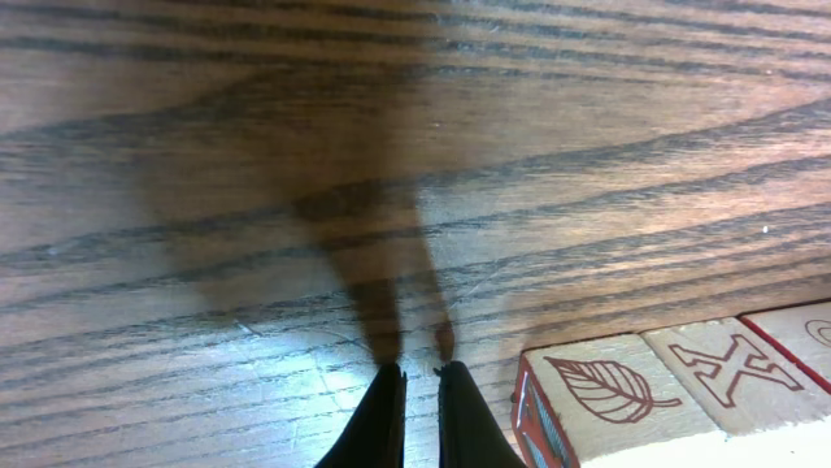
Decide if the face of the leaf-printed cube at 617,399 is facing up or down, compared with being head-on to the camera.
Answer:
Up
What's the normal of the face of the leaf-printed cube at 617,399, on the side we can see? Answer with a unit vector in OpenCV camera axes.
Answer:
x=-0.05, y=-0.87, z=-0.50
